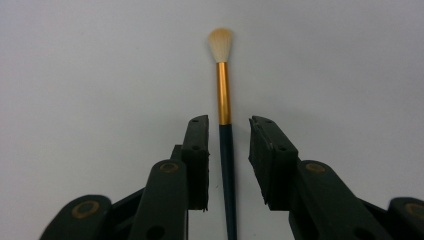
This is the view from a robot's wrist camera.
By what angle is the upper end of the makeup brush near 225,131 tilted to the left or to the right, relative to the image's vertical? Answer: 3° to the left
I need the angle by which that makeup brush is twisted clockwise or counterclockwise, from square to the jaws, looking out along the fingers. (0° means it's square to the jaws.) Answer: 4° counterclockwise
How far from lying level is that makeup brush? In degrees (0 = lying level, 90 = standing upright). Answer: 2°
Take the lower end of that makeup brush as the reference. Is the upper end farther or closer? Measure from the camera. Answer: Closer
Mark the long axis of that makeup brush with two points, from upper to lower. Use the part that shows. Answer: 219,28 and 232,239
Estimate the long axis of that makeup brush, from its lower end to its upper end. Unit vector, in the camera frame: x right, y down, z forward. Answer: [-0.07, -0.98, -0.19]
